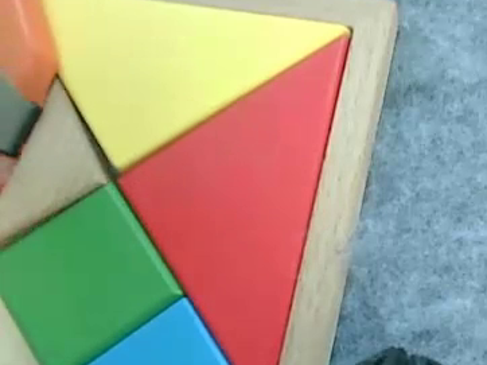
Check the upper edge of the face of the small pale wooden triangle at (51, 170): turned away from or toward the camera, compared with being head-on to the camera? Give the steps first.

Normal (right, down, forward): [-0.35, -0.35, -0.87]
Result: Away

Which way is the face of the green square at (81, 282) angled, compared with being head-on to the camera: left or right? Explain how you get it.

Normal (right, down, forward): [-0.33, -0.34, -0.88]
Result: Left

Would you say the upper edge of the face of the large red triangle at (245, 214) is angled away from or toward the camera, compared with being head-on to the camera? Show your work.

Normal (right, down, forward): [-0.31, -0.34, -0.89]
Result: Away

